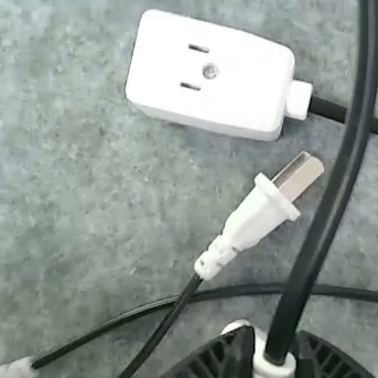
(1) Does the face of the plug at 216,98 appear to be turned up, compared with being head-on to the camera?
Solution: yes
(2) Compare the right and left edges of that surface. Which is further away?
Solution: the left edge
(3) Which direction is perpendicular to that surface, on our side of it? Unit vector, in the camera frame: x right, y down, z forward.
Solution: x=-0.20, y=-0.11, z=-0.97
